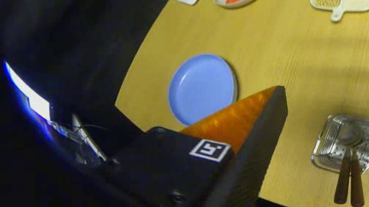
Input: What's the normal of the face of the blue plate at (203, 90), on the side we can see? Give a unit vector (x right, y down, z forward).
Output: x=-0.72, y=-0.24, z=-0.65
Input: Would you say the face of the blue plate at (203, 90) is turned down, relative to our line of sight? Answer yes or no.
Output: no
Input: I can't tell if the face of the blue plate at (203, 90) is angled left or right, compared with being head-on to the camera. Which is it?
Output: left
